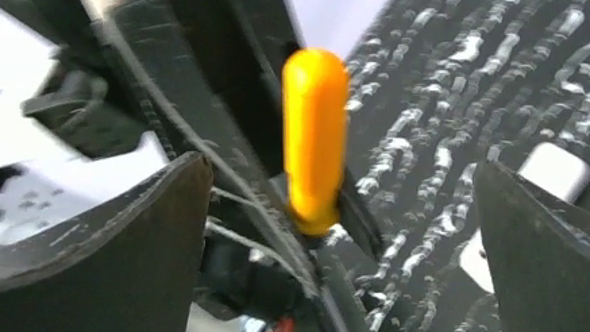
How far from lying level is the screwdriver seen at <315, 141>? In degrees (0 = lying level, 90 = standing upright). 40 degrees.
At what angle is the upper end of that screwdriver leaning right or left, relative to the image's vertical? 0 degrees.
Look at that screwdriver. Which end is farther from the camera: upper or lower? The lower end.
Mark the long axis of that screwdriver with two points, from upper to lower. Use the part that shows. <314, 49> and <315, 235>
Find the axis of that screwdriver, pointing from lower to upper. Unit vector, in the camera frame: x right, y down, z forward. (-0.03, -0.66, -0.75)
